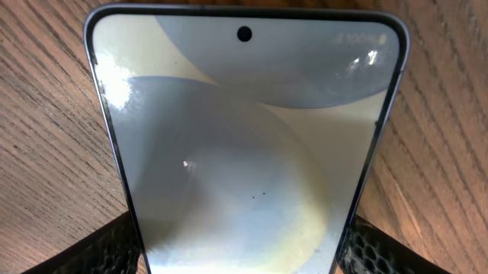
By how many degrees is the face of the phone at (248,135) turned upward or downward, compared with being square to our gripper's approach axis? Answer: 1° downward
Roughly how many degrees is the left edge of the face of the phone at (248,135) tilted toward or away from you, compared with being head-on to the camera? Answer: 2° away from me
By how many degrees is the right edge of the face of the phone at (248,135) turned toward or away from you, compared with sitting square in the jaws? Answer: 2° toward me
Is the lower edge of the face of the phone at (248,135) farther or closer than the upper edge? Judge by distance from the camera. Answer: farther
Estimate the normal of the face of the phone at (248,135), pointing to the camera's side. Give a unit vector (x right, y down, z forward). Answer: x=-0.04, y=0.46, z=-0.89
